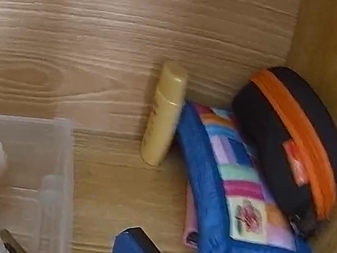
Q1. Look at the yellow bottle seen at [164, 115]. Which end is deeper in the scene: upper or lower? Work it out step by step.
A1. Ends: upper [176, 63]; lower [150, 166]
Axis, lower to upper (right, down, forward): (0.25, -0.84, -0.48)
Result: The lower end

